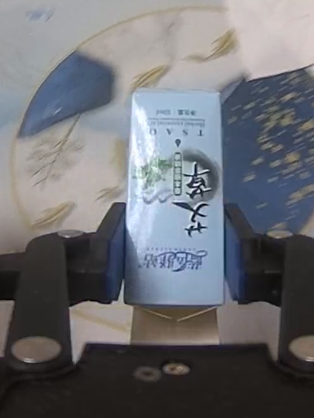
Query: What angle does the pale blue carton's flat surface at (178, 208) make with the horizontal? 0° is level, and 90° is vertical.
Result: 17°
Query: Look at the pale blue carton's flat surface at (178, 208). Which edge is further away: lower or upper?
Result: the upper edge
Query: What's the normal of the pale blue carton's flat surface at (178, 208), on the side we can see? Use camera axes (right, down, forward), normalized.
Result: x=-0.01, y=-0.20, z=-0.98
